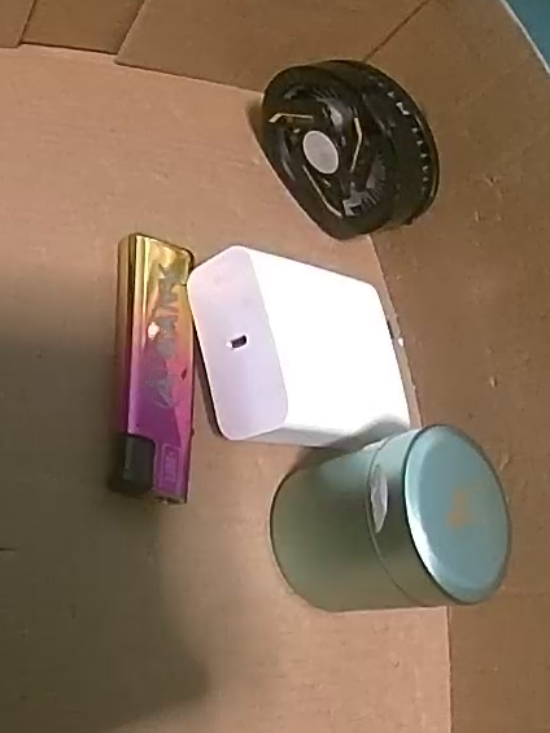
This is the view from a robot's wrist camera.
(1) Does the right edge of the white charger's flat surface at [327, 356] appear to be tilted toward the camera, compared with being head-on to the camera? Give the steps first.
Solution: Normal (right, down, forward): x=0.64, y=-0.32, z=-0.70
Result: No.
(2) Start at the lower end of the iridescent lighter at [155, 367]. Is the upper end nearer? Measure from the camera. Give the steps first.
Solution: Ends: upper [152, 235]; lower [151, 500]
Axis, lower to upper (right, down, forward): x=0.01, y=-0.89, z=0.45
Result: No.
